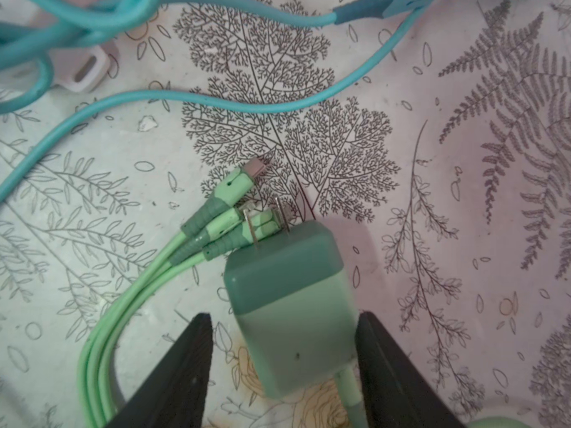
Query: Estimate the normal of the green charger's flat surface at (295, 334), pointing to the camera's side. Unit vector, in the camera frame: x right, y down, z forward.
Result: (0.08, 0.17, -0.98)
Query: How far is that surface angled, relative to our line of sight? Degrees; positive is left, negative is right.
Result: -8
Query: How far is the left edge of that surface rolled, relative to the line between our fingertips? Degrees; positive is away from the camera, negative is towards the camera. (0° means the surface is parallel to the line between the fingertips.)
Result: -4
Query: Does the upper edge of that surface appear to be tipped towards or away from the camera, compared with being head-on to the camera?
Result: towards the camera
